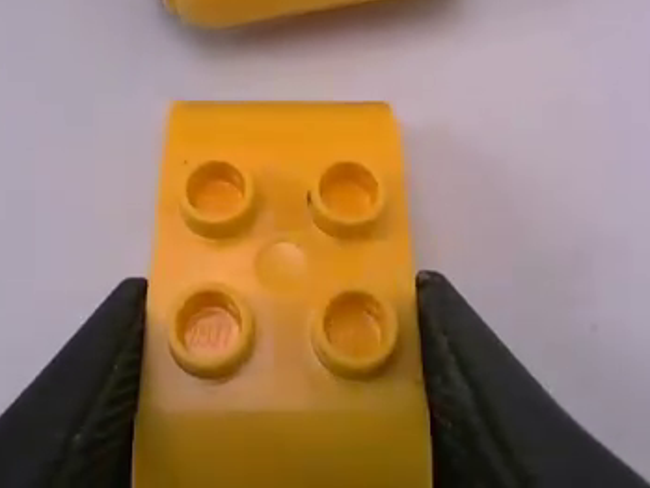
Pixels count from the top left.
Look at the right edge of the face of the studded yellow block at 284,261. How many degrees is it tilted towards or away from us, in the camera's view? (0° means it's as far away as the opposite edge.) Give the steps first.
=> Normal (right, down, forward): x=0.05, y=-0.37, z=-0.93
Result: 0°
